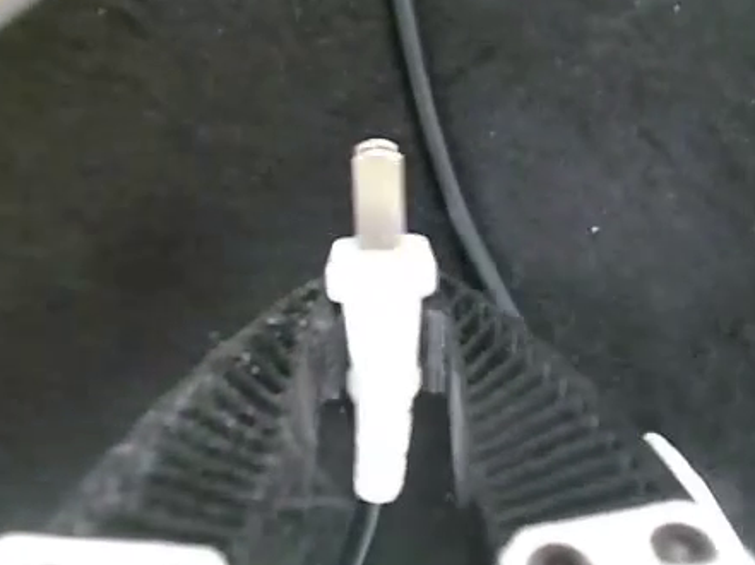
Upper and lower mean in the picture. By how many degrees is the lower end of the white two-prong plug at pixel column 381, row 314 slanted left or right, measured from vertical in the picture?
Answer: 1° right
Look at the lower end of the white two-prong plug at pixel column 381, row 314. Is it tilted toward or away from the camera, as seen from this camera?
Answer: away
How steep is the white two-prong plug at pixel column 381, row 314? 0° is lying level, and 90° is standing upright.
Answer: 0°
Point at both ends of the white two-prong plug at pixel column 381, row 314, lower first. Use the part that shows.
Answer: column 383, row 504 and column 378, row 139
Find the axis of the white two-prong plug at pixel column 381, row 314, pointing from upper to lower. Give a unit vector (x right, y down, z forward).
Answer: [0.02, 0.96, 0.28]
